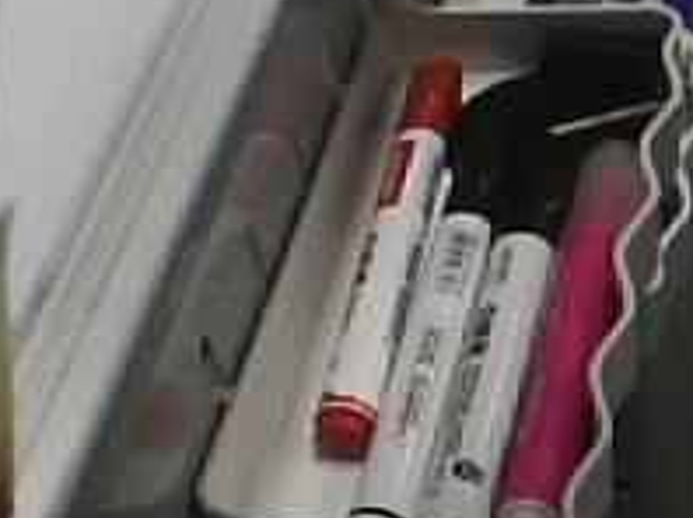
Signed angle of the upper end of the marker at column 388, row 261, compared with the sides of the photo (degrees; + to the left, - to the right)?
-15
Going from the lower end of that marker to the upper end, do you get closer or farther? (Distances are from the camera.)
Farther
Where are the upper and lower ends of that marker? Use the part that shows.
column 445, row 57 and column 334, row 458
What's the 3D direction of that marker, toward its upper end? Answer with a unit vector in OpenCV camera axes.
(0.18, -0.67, 0.72)
